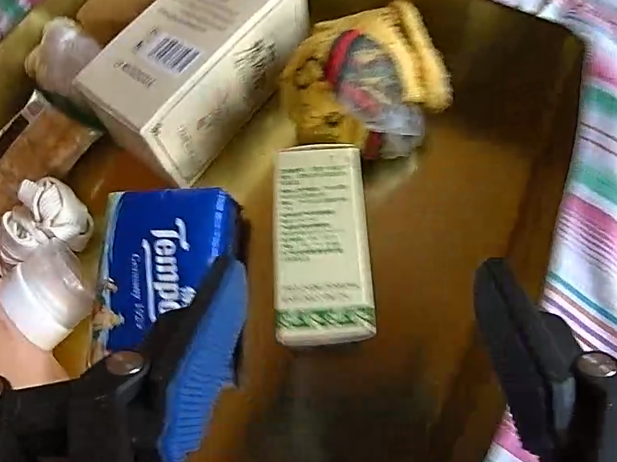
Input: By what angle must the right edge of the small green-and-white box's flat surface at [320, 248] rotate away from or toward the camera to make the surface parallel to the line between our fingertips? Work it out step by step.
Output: Normal (right, down, forward): [-0.12, -0.38, -0.92]
Line between the fingertips: [1.00, 0.01, -0.10]
Result: Turn it away from the camera by 2°
